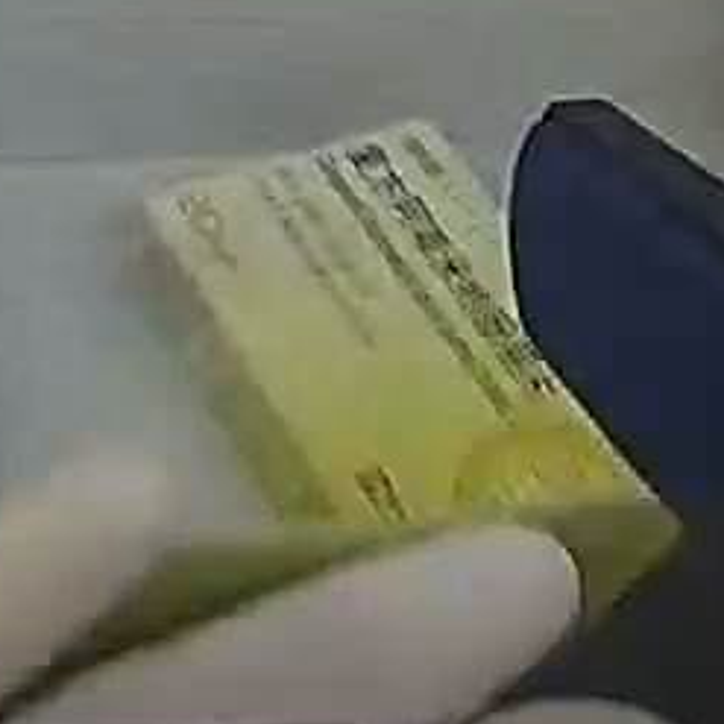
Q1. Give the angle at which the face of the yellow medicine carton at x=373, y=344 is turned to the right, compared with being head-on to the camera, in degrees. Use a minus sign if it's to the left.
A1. 14

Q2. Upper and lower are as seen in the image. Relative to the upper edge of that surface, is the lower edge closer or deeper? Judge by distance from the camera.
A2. Closer.

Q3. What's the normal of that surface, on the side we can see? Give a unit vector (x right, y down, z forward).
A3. x=0.19, y=-0.64, z=-0.75

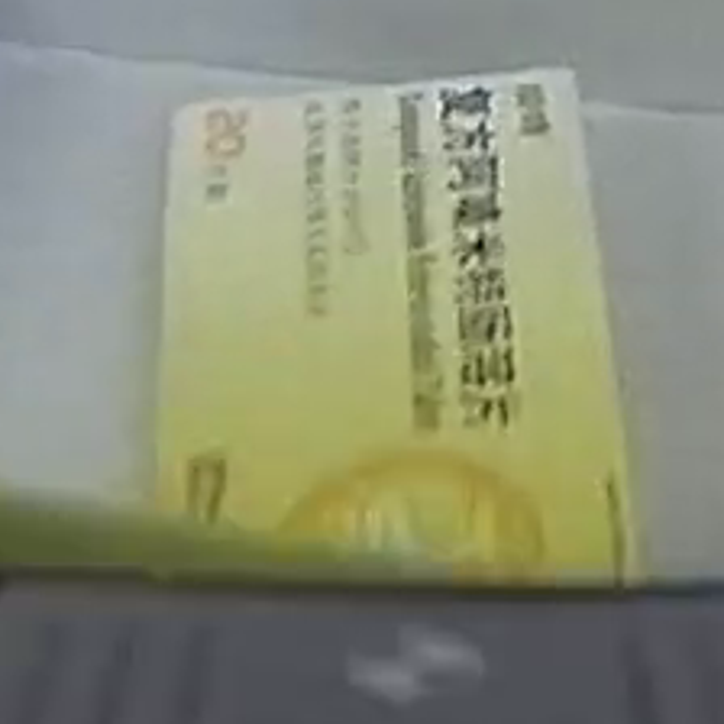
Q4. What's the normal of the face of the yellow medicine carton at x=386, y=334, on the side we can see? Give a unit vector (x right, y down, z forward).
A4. x=-0.11, y=-0.63, z=-0.77

